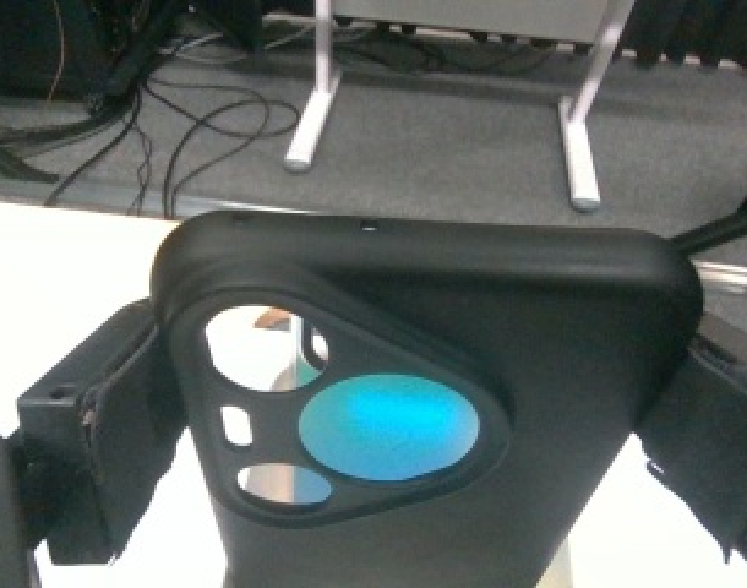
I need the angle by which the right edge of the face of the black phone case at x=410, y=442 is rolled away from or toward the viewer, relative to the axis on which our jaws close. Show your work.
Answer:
Normal (right, down, forward): x=0.01, y=0.53, z=-0.85
Line between the fingertips: x=1.00, y=0.01, z=0.05
Result: toward by 2 degrees
